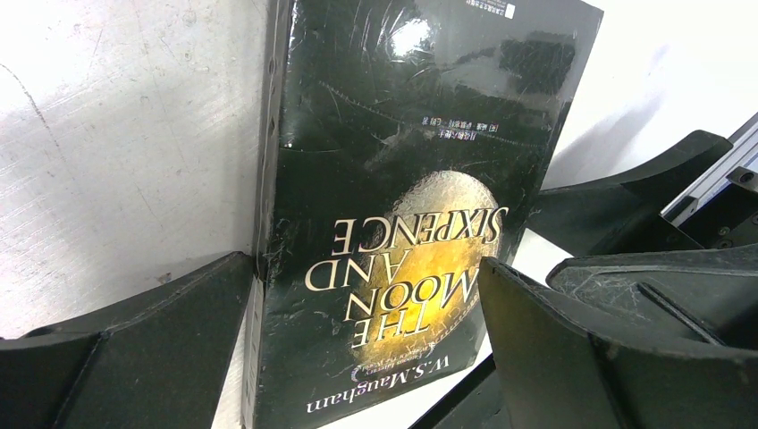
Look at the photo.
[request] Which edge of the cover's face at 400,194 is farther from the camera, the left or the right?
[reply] right
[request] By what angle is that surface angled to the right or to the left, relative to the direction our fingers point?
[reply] right by 34 degrees
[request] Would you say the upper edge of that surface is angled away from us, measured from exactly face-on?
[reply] no
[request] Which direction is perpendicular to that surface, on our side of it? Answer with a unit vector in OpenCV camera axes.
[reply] (0.52, 0.40, -0.75)
